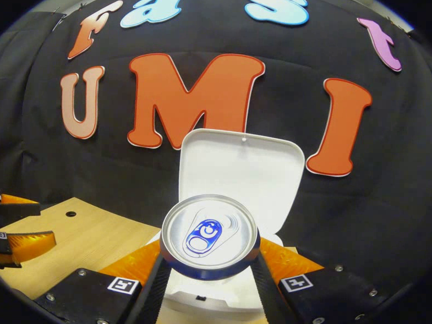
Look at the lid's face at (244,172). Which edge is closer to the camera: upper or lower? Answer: The upper edge.
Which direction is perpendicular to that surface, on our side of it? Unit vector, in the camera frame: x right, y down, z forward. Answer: [-0.25, 0.27, -0.93]
